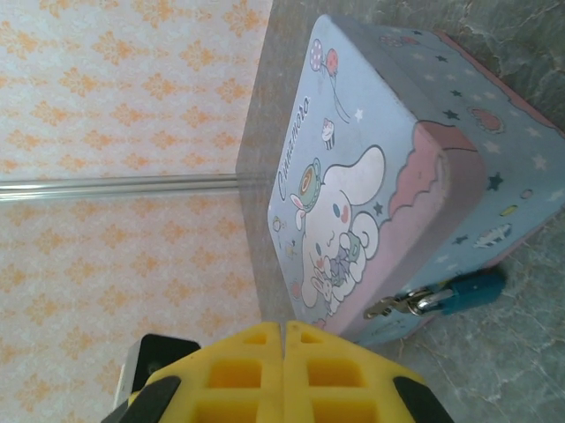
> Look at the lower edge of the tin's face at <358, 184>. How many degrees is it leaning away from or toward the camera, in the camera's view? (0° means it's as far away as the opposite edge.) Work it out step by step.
Normal (right, down, forward): x=-0.94, y=0.08, z=-0.32
Result: 6° away
